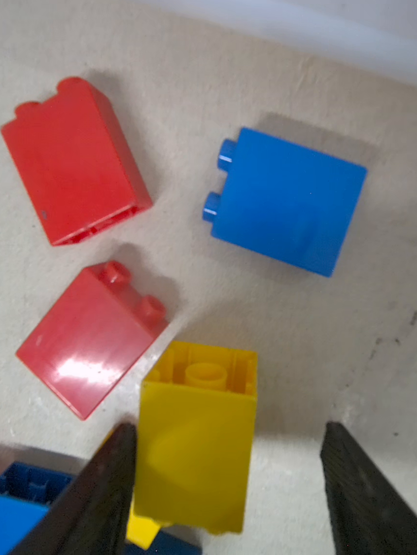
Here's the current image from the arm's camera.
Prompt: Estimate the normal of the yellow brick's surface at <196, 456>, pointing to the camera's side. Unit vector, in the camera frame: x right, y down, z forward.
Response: [-0.16, 0.05, -0.99]

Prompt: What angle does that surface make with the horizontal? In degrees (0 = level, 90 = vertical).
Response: 7°

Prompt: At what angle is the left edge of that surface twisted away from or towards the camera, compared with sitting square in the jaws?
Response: Away from the camera by 6°

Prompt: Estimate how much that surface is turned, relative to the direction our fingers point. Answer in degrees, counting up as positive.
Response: 27

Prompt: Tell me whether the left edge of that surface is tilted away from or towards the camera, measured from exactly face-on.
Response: Away from the camera

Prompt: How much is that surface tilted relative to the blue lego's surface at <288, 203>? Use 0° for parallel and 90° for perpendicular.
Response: 7°

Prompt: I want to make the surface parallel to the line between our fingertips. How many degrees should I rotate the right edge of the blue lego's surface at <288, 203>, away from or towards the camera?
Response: Turn it away from the camera by 5°

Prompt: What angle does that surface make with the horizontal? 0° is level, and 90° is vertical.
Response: 0°

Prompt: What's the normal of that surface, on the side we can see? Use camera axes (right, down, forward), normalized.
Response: [-0.15, 0.16, -0.97]

